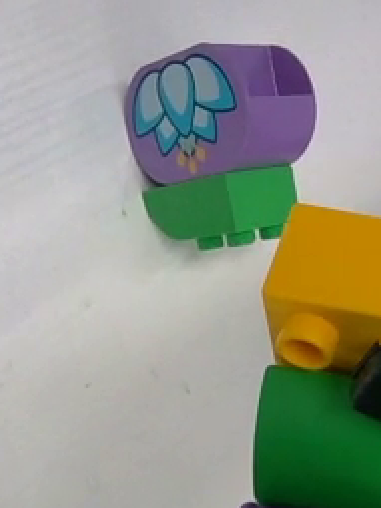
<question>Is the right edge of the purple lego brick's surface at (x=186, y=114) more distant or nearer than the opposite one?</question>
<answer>nearer</answer>
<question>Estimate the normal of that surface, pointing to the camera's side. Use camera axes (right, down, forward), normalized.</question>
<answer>[-0.77, 0.18, -0.61]</answer>
